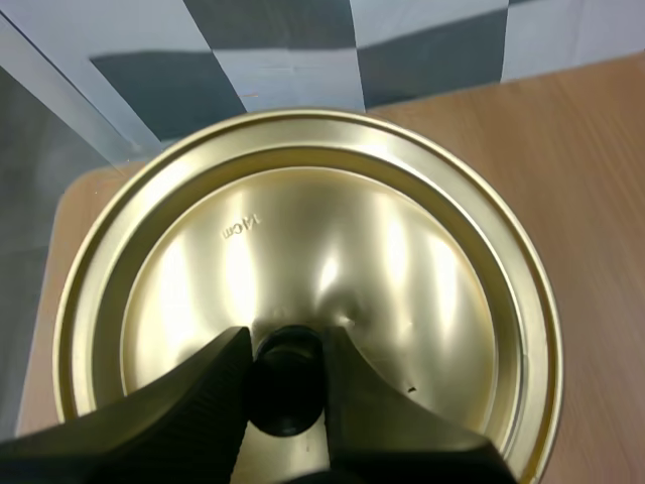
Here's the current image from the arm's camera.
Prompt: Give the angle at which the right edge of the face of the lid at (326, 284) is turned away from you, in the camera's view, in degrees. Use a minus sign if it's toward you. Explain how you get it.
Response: Normal (right, down, forward): [-0.08, -0.09, -0.99]
Result: -4

